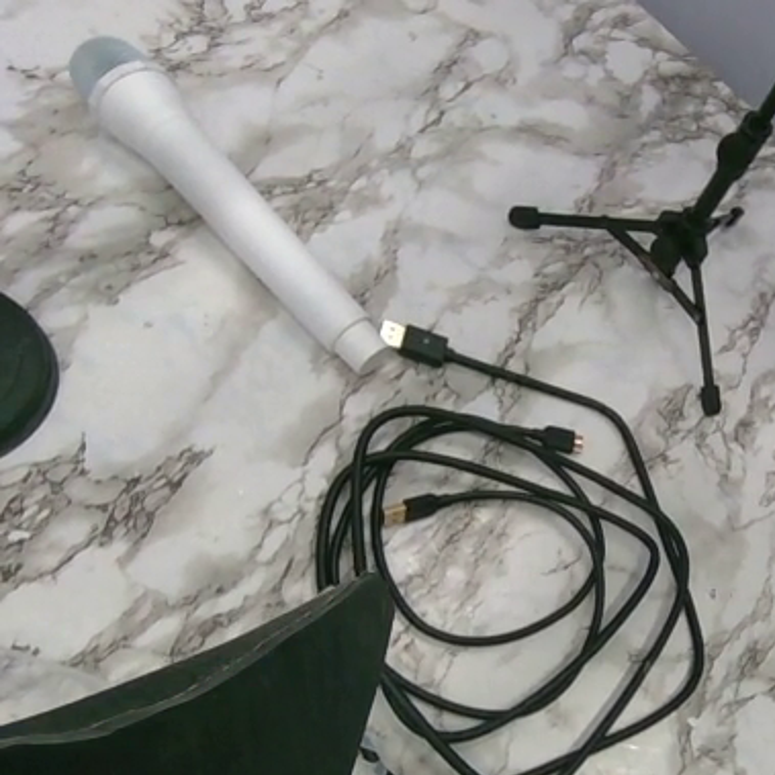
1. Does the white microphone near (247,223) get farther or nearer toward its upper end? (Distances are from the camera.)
Farther.
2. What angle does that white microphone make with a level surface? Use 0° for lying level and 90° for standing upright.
4°.
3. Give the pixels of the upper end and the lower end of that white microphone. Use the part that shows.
(79,46) and (378,362)
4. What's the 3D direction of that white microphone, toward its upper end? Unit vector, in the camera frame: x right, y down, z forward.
[-0.66, -0.72, 0.23]
